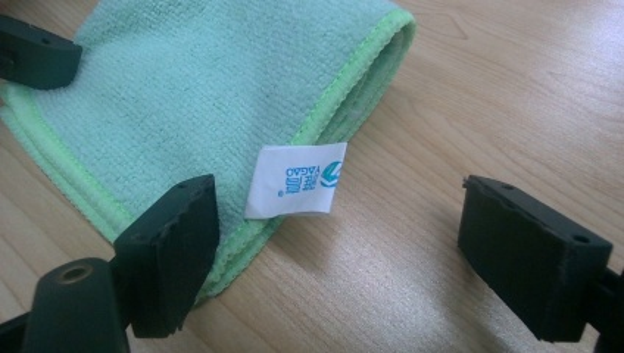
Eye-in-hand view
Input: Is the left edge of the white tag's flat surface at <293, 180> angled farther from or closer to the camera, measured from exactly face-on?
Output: farther
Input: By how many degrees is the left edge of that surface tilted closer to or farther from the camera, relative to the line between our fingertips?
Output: 13 degrees farther
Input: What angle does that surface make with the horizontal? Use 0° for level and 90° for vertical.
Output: 28 degrees
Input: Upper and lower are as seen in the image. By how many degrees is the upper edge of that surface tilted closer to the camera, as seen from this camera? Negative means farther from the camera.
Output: -2
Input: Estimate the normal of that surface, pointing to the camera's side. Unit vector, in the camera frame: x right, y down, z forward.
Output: x=-0.22, y=-0.05, z=-0.97
